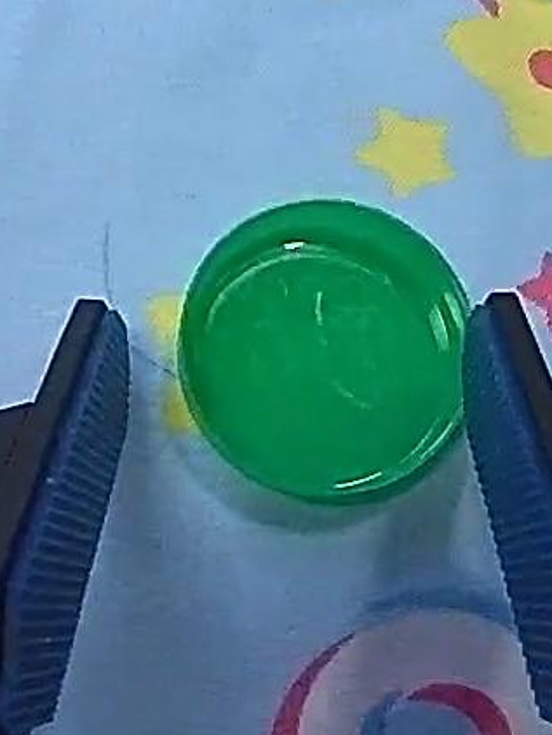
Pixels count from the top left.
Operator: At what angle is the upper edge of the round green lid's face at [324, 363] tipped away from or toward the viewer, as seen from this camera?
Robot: away by 6 degrees
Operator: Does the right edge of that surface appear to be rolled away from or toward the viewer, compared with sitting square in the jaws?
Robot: away
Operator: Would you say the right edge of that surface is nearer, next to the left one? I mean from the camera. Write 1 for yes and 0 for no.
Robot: 0
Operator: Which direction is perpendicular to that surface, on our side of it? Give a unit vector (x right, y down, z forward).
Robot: x=0.13, y=-0.10, z=-0.99
